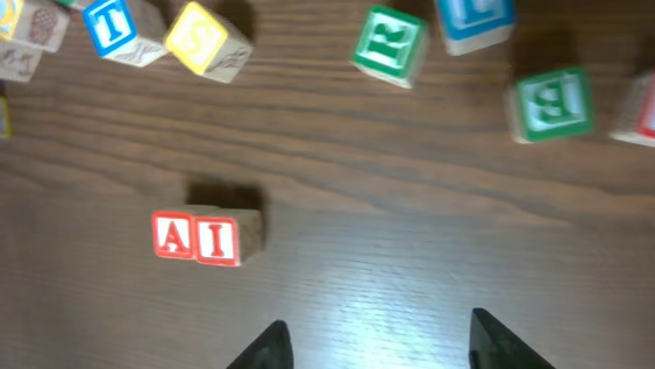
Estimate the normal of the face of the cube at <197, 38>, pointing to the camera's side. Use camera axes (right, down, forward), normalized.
(-0.32, 0.13, -0.94)
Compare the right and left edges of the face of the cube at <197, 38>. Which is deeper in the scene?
the left edge
